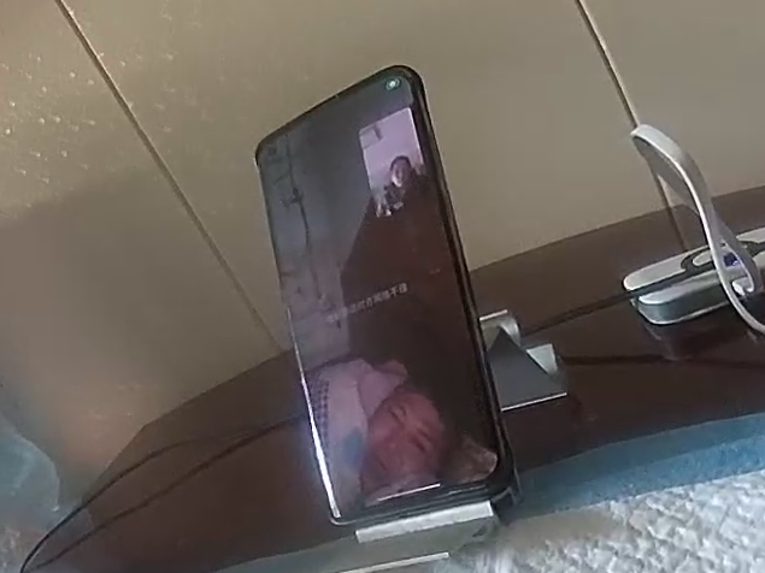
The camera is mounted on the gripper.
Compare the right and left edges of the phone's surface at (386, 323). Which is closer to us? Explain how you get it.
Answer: Normal (right, down, forward): [-0.56, -0.12, -0.82]
Result: right
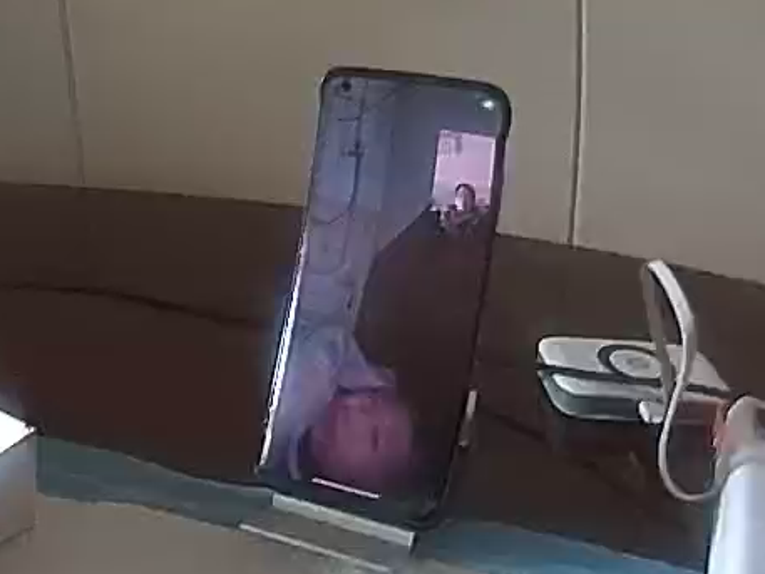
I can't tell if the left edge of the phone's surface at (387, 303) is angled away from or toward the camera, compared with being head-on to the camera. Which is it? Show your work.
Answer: Normal (right, down, forward): [-0.20, -0.18, -0.96]
Result: away
